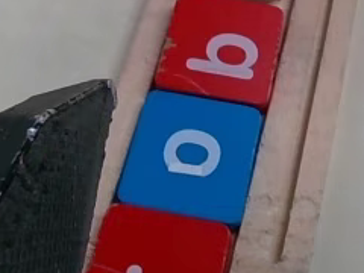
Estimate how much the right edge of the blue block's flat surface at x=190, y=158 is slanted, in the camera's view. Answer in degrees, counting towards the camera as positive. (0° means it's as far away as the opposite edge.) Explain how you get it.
Normal (right, down, forward): (-0.06, -0.36, -0.93)
Result: 3

